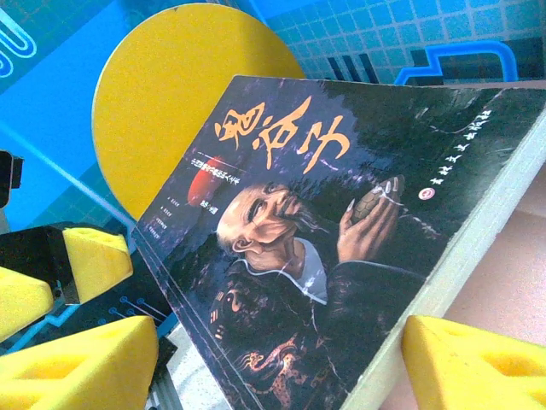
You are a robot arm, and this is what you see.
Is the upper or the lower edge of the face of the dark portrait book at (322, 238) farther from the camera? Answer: upper
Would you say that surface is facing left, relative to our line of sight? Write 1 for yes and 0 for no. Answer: 1
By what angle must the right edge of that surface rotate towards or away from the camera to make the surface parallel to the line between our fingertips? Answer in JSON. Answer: {"turn": "away", "degrees": 35}
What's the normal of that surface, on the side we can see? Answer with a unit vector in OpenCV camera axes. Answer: x=-0.59, y=-0.55, z=-0.59
